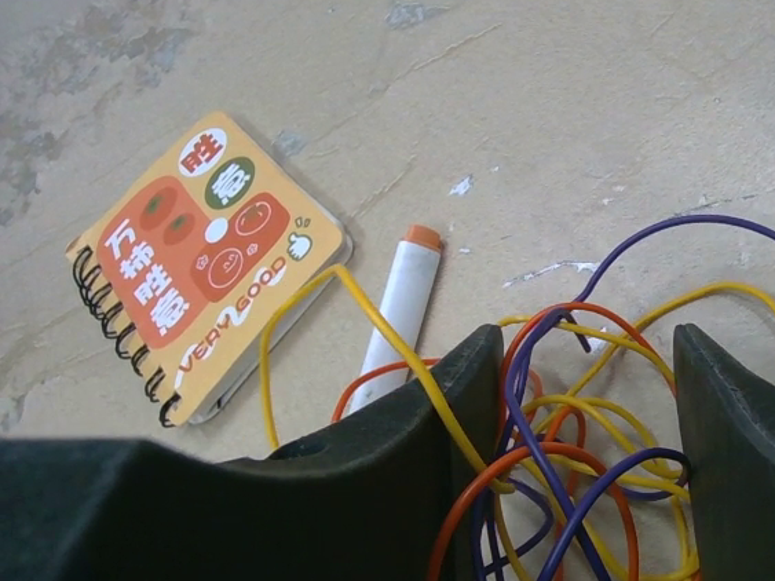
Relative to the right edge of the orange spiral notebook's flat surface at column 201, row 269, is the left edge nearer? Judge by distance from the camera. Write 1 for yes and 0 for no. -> 0
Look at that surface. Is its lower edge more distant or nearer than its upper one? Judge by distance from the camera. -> nearer
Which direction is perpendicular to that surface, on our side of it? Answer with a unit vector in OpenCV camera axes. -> (-0.56, -0.35, -0.75)
